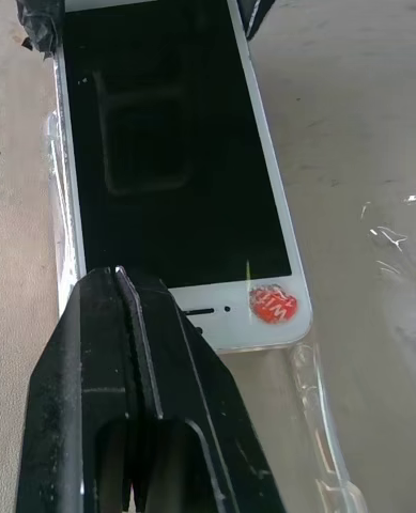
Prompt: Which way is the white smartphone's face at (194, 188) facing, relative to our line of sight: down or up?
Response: Up.

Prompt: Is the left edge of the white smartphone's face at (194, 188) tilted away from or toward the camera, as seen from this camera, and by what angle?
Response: Toward by 8°.

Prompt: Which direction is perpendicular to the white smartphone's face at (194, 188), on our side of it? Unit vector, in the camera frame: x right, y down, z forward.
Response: [0.17, -0.26, -0.95]

